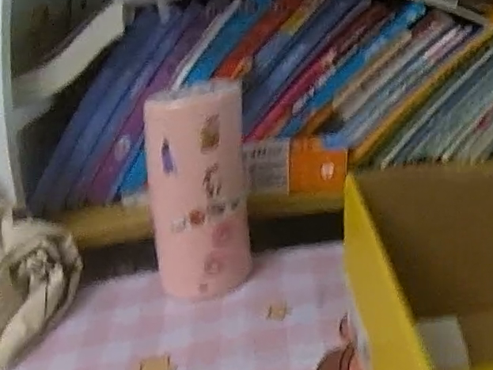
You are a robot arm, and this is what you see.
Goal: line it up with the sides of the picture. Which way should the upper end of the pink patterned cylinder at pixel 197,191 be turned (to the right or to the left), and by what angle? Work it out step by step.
Ends: upper 194,84; lower 209,298
Result: turn it right by 4 deg

